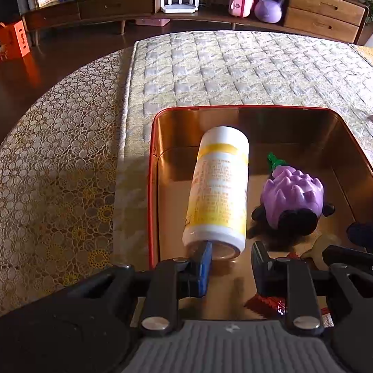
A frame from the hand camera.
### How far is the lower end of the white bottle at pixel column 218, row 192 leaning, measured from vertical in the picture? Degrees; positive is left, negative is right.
5

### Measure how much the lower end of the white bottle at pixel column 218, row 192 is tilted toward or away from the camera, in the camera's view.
35° toward

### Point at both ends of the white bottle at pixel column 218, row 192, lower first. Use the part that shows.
column 213, row 258 and column 224, row 126

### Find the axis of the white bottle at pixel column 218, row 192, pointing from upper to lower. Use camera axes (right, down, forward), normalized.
[-0.14, 0.83, -0.54]

